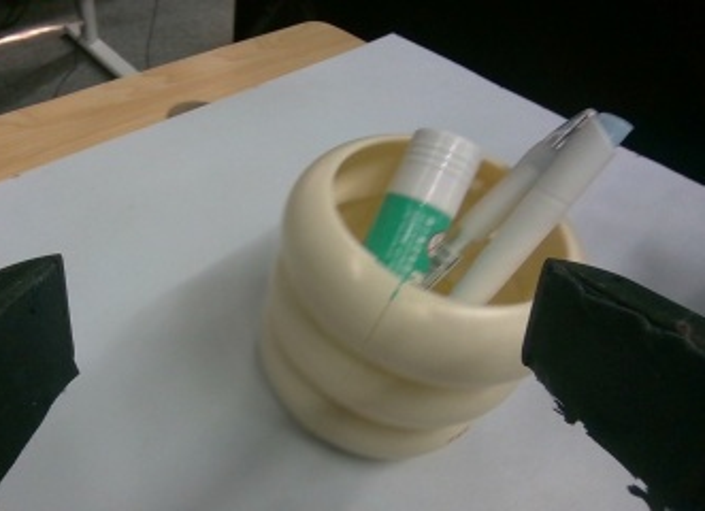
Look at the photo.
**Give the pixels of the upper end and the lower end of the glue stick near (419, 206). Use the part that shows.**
(452, 133) and (388, 275)

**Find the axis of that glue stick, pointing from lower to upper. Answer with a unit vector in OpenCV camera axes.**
(0.40, -0.92, 0.04)

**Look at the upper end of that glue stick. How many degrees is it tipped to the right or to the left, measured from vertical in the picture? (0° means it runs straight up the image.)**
Right by 24 degrees

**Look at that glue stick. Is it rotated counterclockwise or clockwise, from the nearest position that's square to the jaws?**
CW

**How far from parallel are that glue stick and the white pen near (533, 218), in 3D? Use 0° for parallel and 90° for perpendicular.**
15 degrees

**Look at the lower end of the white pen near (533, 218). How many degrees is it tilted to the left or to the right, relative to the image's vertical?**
Left by 40 degrees

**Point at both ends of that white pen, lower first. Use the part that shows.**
(463, 304) and (616, 117)

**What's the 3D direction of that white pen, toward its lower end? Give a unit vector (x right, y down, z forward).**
(-0.58, 0.81, 0.11)

